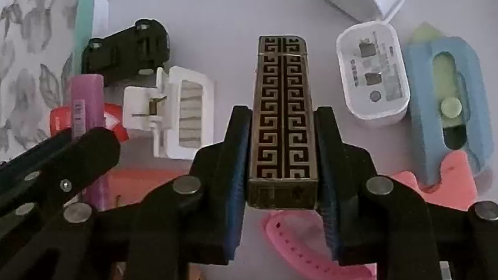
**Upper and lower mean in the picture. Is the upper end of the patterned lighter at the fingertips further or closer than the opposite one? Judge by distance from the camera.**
further

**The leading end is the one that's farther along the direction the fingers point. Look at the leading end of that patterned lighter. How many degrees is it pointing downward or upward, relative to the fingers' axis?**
13 degrees upward

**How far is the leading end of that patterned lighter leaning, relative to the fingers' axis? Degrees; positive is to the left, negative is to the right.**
1

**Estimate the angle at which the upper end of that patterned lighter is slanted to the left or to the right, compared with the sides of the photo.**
2 degrees to the left

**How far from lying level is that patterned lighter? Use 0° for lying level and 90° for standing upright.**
37 degrees

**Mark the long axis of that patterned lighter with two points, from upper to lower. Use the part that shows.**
(279, 35) and (285, 210)

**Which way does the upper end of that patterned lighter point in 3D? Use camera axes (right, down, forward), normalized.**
x=0.05, y=-0.73, z=0.69

